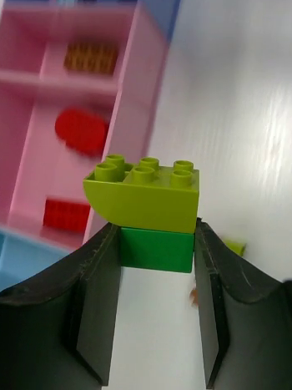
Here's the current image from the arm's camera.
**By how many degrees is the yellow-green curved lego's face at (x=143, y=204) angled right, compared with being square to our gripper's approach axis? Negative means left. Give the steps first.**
Normal (right, down, forward): x=-0.18, y=0.47, z=-0.86
Fingers: x=0.04, y=-0.77, z=0.63
Result: -7

